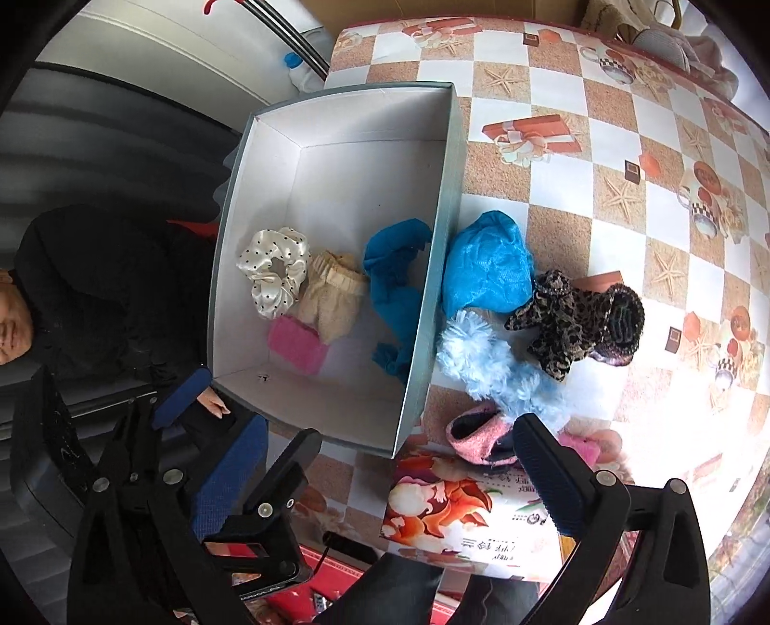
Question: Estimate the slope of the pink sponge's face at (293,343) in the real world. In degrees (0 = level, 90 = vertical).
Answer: 2 deg

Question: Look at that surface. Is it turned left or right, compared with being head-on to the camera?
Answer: Left

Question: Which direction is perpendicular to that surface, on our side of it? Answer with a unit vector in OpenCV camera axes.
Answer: x=-0.30, y=0.04, z=-0.95

